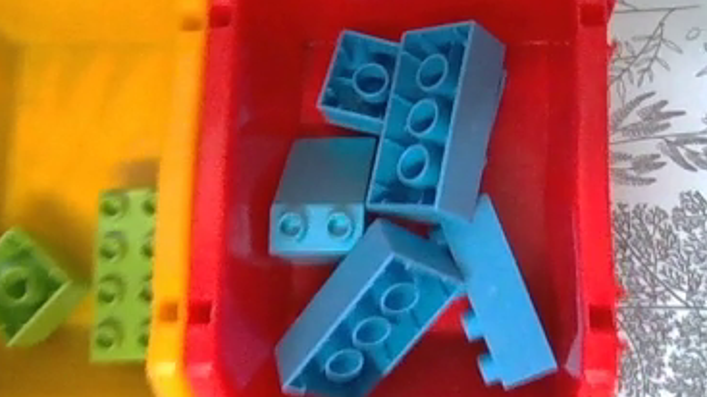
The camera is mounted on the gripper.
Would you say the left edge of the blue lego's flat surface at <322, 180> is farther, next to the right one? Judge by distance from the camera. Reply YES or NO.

YES

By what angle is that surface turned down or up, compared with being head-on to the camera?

Up by 56°

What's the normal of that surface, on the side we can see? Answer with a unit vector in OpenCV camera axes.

x=-0.13, y=-0.80, z=-0.58

